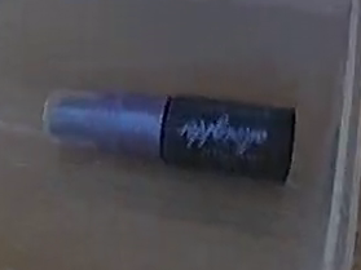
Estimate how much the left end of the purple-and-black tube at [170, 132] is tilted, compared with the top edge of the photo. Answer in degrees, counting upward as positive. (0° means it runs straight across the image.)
8
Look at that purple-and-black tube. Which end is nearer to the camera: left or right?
The right end
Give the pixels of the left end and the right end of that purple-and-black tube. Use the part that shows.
[46, 114] and [294, 151]
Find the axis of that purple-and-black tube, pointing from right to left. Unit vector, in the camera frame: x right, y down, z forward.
(-0.96, -0.14, 0.25)
